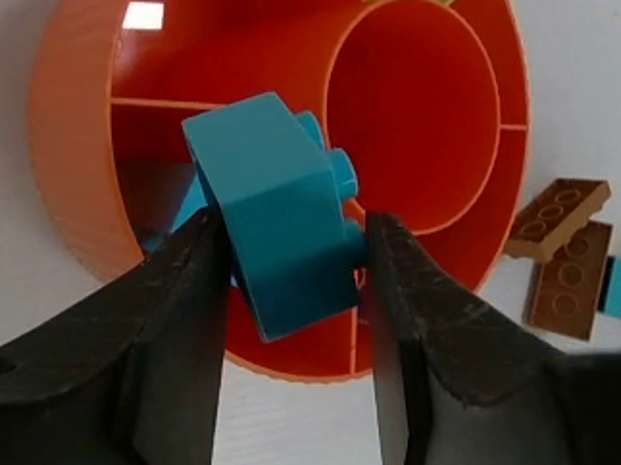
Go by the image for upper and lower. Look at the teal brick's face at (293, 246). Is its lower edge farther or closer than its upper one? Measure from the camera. Farther.
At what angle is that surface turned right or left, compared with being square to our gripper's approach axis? 16 degrees right.
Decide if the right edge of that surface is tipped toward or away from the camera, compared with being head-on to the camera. Away.
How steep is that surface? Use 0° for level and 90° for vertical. 30 degrees.
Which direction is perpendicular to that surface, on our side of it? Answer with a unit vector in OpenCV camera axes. x=0.22, y=0.47, z=-0.85
